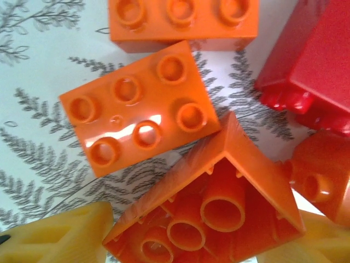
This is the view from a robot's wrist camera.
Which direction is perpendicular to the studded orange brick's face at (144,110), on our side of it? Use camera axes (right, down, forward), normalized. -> (-0.06, 0.14, -0.99)
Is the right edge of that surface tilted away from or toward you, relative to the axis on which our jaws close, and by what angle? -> 2° toward
